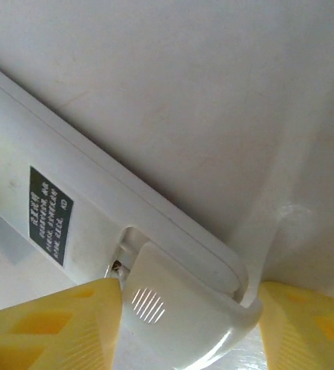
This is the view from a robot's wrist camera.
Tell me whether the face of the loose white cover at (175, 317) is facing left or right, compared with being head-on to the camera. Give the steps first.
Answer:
Normal (right, down, forward): x=-0.54, y=0.34, z=-0.77
Result: Left.
